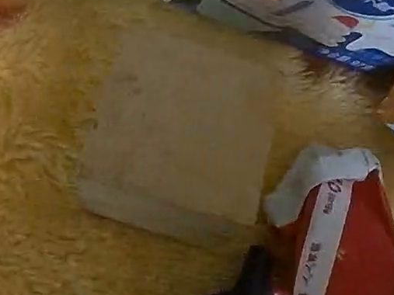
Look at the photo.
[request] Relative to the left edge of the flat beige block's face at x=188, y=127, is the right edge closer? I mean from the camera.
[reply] no
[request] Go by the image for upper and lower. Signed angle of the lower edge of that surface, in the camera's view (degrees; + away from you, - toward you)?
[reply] -20
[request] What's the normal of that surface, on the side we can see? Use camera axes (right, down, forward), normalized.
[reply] (0.19, -0.30, -0.94)
